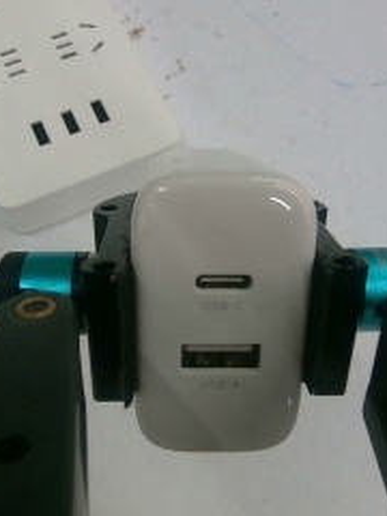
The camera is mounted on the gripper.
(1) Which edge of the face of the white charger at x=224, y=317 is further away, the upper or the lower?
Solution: the lower edge
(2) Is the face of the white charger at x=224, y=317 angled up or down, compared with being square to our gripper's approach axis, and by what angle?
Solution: up by 3°
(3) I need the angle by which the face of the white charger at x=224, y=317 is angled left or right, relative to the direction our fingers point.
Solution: 0°
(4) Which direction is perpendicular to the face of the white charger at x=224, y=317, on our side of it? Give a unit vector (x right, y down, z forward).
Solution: [0.05, 0.27, -0.96]
